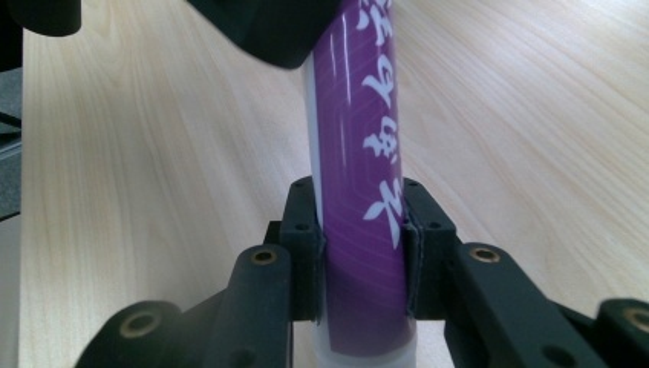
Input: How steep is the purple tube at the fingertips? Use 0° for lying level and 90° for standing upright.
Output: 38 degrees
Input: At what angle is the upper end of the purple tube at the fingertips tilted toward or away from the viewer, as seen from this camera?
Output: 8 degrees toward
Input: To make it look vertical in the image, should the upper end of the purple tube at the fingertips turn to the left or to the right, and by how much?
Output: turn it 4 degrees right
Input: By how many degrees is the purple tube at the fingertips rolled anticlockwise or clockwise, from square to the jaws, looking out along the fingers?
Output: 5 degrees anticlockwise
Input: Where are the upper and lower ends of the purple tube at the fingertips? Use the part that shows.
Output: column 346, row 0 and column 370, row 356
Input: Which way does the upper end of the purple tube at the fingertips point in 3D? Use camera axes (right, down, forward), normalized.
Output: x=-0.08, y=-0.99, z=-0.11
